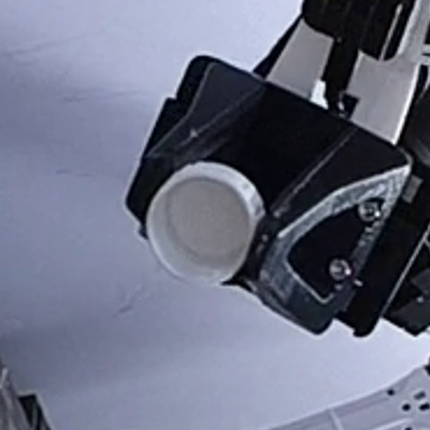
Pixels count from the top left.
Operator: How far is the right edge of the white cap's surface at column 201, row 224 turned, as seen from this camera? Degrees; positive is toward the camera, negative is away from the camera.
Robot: 17
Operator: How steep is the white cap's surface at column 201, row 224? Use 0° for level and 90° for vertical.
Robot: 65 deg
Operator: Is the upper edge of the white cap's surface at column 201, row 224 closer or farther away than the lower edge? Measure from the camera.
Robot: closer
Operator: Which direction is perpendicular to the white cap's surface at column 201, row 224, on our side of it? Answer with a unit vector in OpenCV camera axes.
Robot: [-0.27, 0.24, -0.93]
